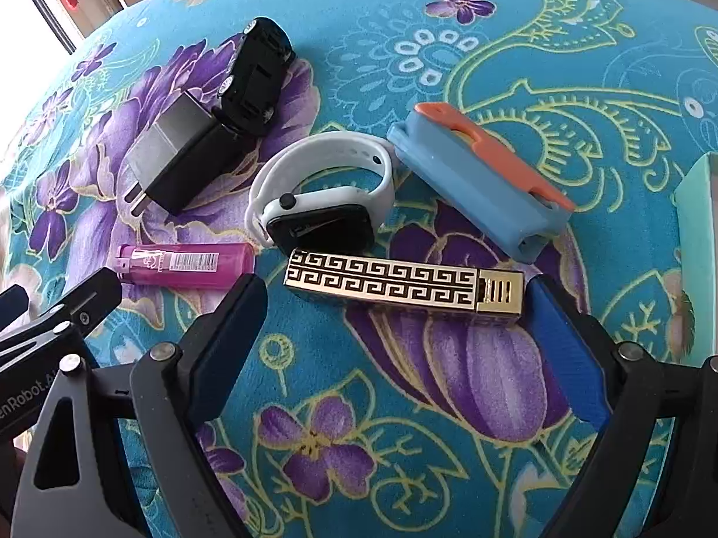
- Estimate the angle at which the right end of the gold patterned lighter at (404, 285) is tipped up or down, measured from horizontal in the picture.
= Down by 8°.
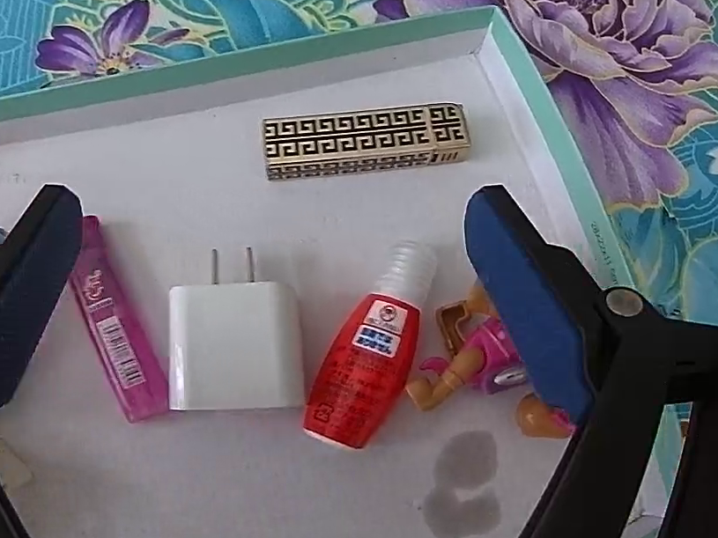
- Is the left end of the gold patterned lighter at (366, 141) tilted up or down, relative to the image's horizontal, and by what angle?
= Down by 8°.
